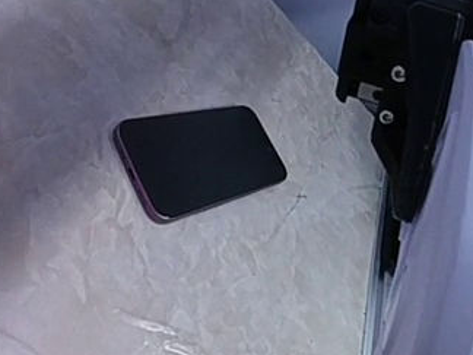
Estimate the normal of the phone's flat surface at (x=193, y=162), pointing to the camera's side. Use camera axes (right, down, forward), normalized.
x=0.63, y=-0.46, z=-0.62

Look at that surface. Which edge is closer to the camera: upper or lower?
Lower.

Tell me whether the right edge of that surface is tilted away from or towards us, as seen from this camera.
Away.

